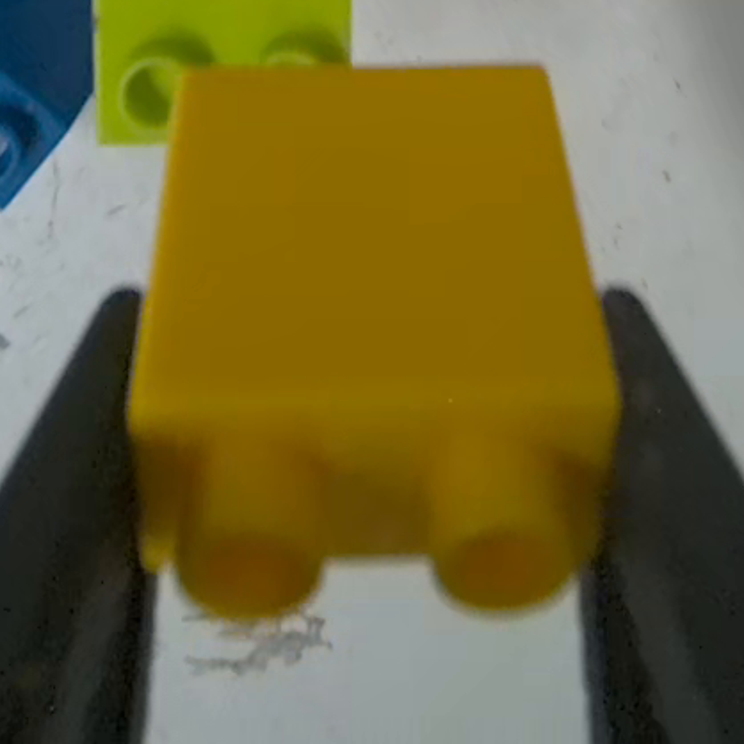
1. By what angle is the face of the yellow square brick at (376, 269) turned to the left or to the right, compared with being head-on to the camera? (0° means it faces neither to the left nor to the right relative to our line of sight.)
3 deg to the right
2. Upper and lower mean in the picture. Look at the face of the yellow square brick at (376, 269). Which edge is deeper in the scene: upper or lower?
The upper edge
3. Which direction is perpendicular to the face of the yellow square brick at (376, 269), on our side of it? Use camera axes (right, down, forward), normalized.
x=0.03, y=-0.68, z=-0.74
